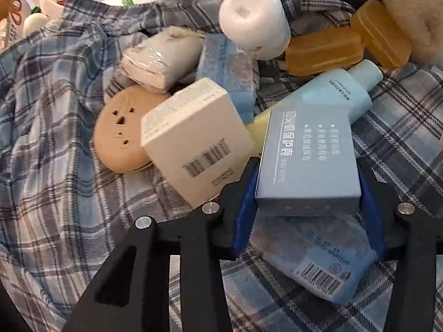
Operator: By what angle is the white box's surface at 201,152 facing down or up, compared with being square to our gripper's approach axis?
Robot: 1 degree down
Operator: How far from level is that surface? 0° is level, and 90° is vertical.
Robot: 61 degrees
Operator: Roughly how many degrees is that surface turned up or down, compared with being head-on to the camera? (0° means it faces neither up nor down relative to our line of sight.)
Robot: 25 degrees down
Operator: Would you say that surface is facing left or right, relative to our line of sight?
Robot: Right
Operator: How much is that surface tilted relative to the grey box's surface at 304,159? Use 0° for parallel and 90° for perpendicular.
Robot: 72 degrees
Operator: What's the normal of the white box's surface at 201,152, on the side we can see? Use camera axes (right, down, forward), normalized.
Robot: x=0.29, y=0.46, z=-0.84
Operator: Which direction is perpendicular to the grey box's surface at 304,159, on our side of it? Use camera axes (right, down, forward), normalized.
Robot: x=-0.28, y=-0.56, z=-0.78
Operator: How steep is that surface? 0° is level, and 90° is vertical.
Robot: 12 degrees
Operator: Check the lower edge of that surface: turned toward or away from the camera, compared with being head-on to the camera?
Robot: Toward the camera
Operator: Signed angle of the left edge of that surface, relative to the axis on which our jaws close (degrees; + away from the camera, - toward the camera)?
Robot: 2
